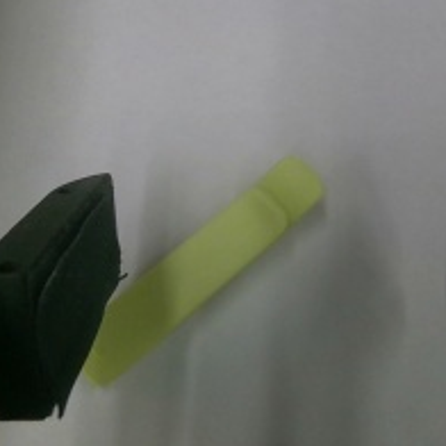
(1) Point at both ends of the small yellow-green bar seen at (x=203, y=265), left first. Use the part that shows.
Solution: (x=82, y=369) and (x=314, y=170)
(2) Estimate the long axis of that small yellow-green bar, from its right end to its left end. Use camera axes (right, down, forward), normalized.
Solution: [-0.76, 0.64, -0.07]
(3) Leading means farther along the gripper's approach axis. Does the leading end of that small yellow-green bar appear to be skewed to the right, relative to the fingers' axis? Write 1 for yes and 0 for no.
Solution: 1
